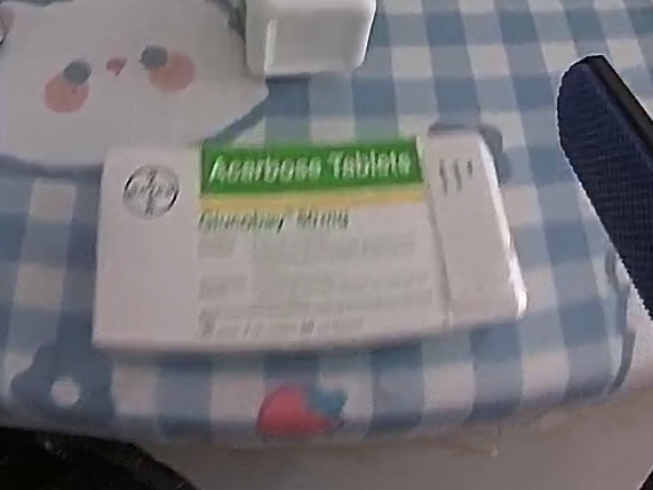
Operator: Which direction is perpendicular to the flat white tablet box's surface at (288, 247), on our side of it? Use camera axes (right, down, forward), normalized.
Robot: [0.08, -0.30, -0.95]
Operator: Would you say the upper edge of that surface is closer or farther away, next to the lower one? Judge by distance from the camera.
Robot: farther away
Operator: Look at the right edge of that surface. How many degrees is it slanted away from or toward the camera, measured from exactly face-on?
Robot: away by 2 deg
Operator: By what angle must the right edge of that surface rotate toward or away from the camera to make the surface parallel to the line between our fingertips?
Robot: turn it toward the camera by 2 deg
